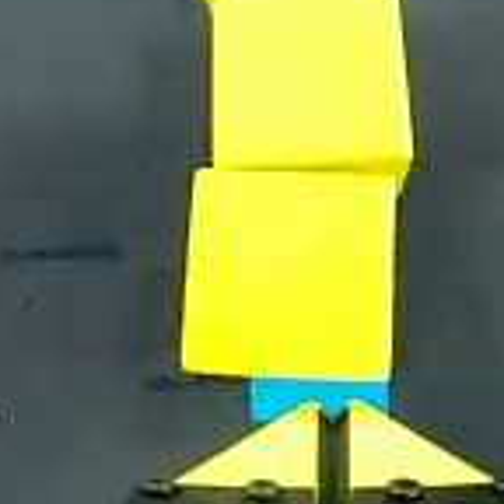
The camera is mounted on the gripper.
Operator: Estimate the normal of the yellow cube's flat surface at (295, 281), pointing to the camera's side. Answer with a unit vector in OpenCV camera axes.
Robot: [-0.11, -0.13, -0.99]
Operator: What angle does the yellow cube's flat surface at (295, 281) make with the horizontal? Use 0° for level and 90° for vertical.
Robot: 1 degree
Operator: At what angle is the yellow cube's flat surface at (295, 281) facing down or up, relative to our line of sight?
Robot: 5 degrees up
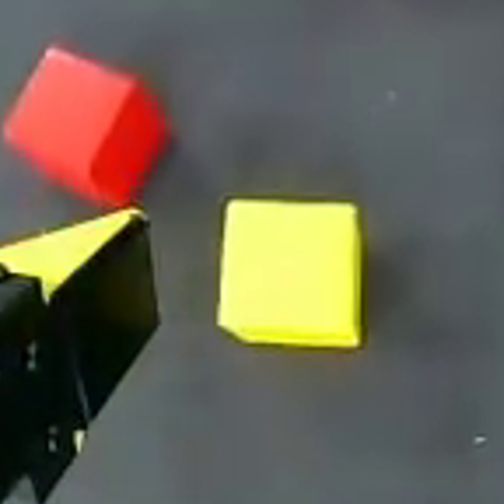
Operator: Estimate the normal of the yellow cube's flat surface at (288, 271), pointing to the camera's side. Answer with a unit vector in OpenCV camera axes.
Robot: [-0.21, -0.23, -0.95]
